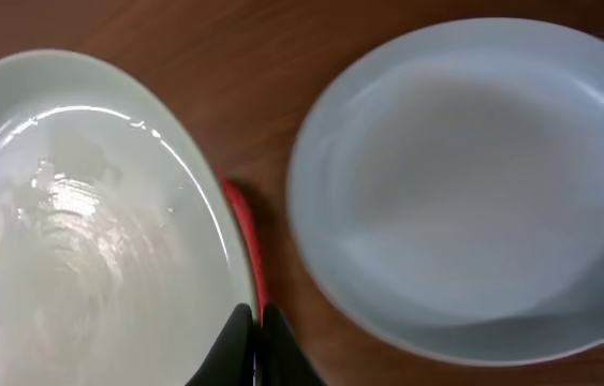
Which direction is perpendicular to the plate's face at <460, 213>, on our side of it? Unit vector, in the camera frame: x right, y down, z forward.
[-0.35, -0.16, -0.92]
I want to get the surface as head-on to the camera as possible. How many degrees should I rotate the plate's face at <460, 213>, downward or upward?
Turn it 6 deg downward
